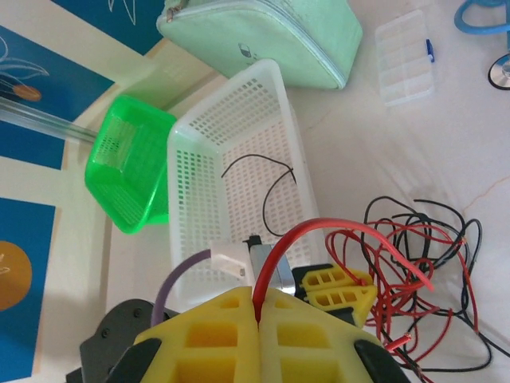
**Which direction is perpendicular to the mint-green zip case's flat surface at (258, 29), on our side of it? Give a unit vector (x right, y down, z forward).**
x=-0.32, y=0.95, z=0.01

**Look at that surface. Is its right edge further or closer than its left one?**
closer

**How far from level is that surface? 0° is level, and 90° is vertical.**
89 deg

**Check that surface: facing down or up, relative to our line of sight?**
down

